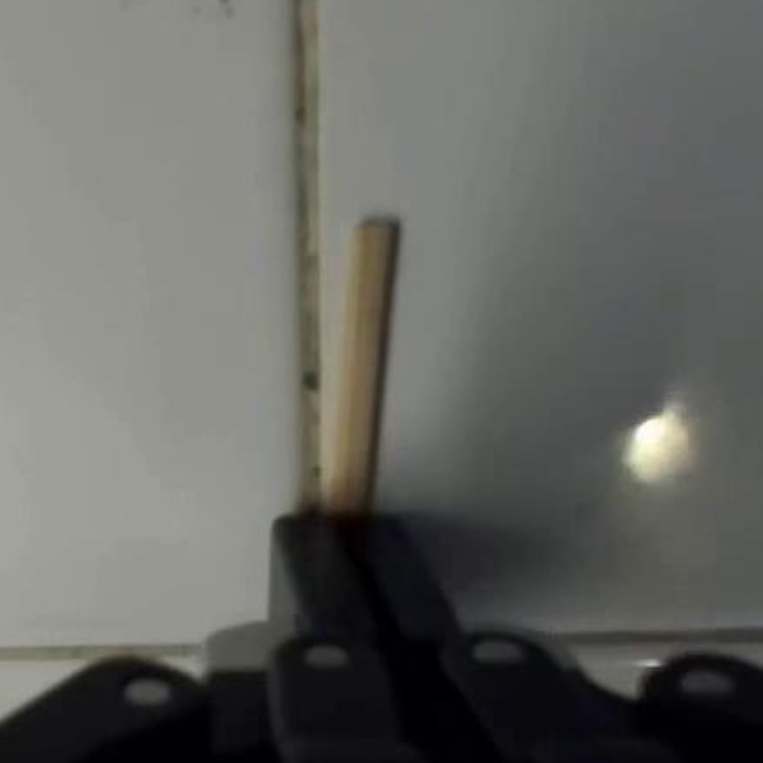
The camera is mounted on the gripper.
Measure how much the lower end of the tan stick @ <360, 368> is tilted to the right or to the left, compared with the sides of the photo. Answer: 6 degrees left
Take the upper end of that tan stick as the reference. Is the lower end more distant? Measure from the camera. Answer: yes
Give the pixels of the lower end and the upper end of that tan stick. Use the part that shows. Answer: <344, 515> and <377, 218>
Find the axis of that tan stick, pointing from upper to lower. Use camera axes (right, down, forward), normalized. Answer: x=-0.10, y=0.94, z=0.32
